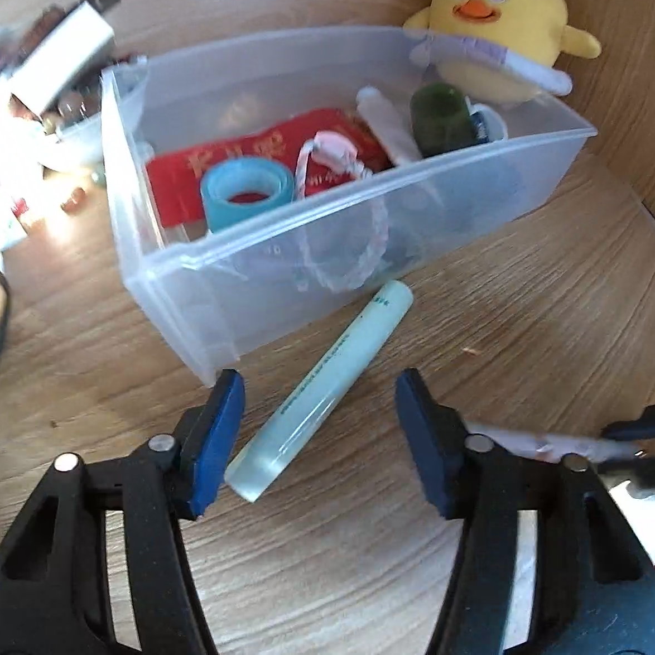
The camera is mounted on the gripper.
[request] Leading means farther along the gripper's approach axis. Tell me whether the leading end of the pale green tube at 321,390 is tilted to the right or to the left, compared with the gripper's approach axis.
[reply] Right.
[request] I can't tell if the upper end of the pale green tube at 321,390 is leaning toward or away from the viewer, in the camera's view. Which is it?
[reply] Away.
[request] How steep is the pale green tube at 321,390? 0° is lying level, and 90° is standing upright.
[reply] 1°.
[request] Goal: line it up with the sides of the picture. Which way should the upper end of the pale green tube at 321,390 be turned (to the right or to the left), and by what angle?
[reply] Turn it 40° left.
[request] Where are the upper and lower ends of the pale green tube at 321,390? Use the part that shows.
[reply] 405,284 and 234,491
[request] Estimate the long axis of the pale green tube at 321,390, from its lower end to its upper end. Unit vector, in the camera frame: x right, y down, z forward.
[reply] [0.60, -0.68, 0.42]
